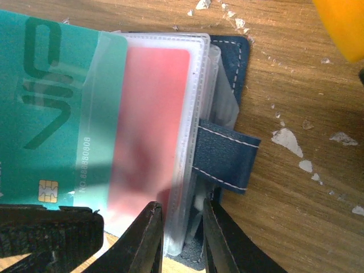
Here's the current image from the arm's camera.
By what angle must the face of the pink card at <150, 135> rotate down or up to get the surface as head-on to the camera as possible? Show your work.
Normal (right, down, forward): x=-0.36, y=0.09, z=-0.93
Result: turn it 5 deg up
